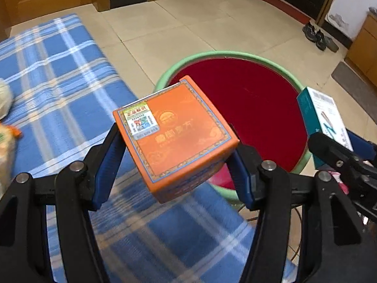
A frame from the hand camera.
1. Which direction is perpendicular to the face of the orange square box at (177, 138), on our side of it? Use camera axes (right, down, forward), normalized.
x=0.09, y=-0.35, z=-0.93
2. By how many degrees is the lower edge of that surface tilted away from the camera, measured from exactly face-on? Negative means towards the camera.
-21
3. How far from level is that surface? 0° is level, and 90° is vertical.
7°
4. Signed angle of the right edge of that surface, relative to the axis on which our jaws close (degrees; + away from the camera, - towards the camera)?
1
